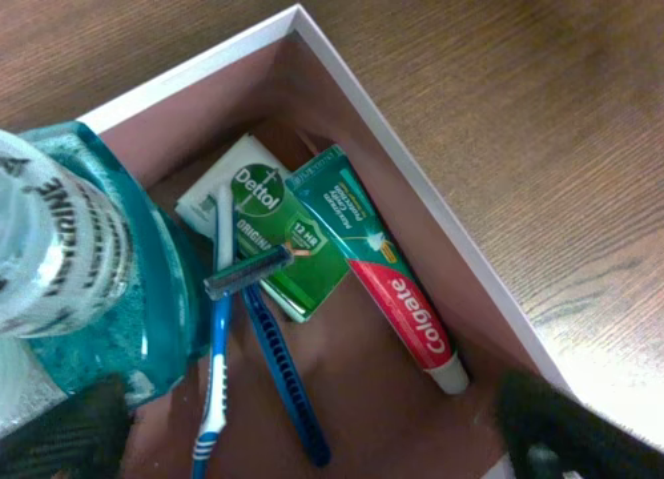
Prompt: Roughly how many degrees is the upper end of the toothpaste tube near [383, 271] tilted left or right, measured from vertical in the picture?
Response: left by 33 degrees

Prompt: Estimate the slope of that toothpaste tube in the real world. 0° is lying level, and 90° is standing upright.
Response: 11 degrees

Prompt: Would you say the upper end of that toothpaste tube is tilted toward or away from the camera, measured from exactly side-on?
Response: toward

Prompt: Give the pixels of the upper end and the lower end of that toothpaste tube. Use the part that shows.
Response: [311, 160] and [461, 391]

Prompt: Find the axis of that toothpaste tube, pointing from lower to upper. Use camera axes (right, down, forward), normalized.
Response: x=-0.55, y=-0.83, z=-0.15

